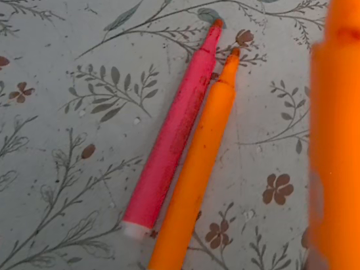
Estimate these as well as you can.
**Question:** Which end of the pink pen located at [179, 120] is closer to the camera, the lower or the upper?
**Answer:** lower

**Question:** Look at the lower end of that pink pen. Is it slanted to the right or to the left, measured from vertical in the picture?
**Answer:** left

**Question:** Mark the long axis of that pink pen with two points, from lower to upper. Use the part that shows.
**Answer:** [132, 237] and [220, 20]

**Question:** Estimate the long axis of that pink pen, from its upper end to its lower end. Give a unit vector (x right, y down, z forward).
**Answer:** x=-0.34, y=0.91, z=-0.25

